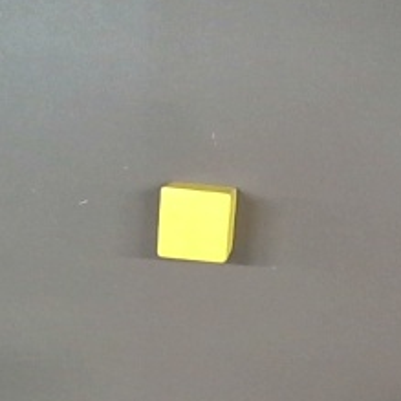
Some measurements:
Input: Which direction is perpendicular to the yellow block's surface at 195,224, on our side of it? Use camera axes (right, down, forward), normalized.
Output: [-0.12, 0.08, -0.99]
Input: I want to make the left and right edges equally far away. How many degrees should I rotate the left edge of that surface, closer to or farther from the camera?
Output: turn it closer to the camera by 8°
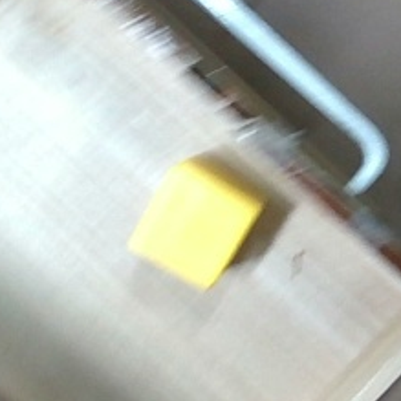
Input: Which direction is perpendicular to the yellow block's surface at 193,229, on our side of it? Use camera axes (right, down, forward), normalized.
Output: [-0.23, 0.15, -0.96]
